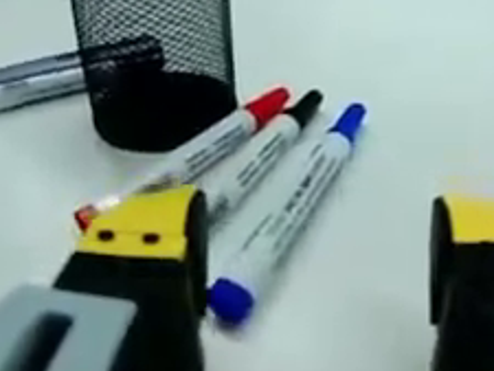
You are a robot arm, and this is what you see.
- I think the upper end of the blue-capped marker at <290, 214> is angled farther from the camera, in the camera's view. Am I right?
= yes
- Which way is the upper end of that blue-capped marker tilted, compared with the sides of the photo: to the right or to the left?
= right
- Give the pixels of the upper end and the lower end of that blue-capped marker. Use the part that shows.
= <360, 104> and <215, 319>
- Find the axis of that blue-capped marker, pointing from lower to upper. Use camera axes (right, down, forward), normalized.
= x=0.49, y=-0.60, z=0.63
